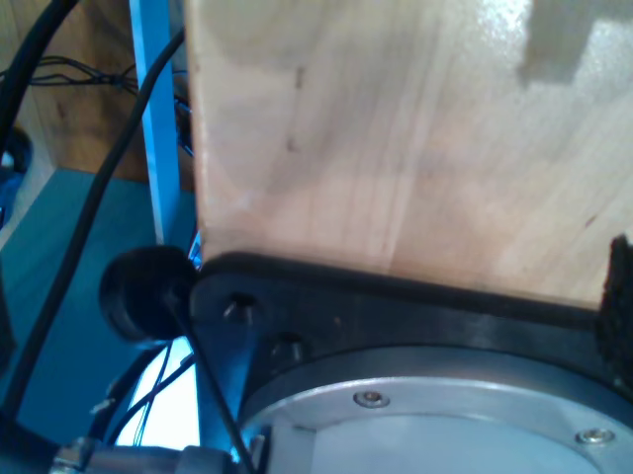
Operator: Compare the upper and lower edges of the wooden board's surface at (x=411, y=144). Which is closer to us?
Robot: The upper edge.
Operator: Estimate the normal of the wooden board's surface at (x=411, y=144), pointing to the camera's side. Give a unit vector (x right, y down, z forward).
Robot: [-0.11, 0.70, -0.71]
